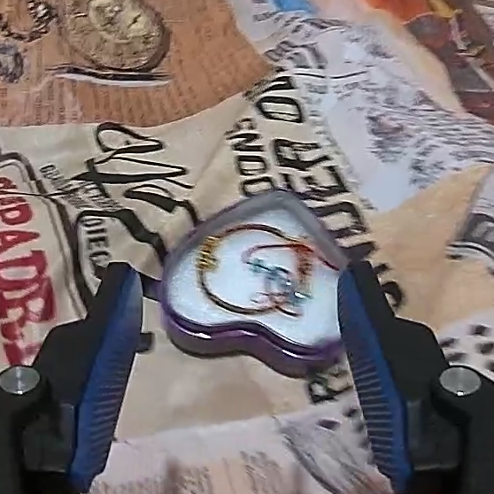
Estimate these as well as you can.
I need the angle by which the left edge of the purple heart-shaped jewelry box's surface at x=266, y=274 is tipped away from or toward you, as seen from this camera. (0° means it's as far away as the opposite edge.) Toward me by 4°
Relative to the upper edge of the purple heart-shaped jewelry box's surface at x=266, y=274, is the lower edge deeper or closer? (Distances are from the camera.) Closer
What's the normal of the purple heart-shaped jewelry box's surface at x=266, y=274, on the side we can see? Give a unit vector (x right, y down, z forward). [0.03, -0.58, -0.81]
